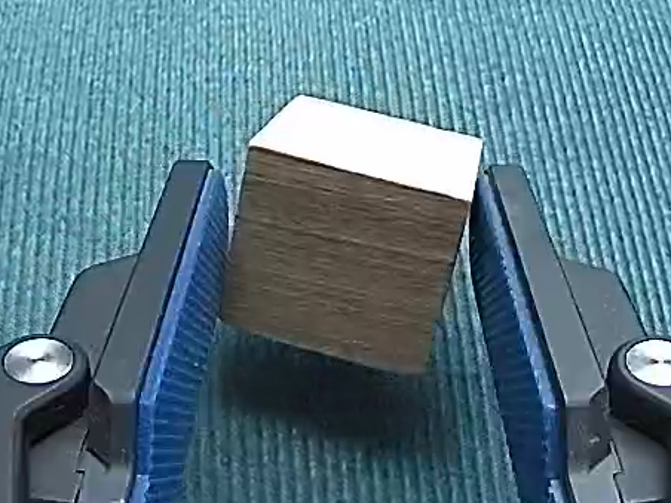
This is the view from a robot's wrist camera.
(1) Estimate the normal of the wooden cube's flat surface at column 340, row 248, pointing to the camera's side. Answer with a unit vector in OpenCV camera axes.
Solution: [-0.20, 0.41, -0.89]
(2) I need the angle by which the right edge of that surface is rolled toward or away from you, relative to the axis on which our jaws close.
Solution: 12° toward
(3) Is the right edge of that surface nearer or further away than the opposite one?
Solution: nearer
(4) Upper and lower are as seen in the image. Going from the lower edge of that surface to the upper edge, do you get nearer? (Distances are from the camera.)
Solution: yes
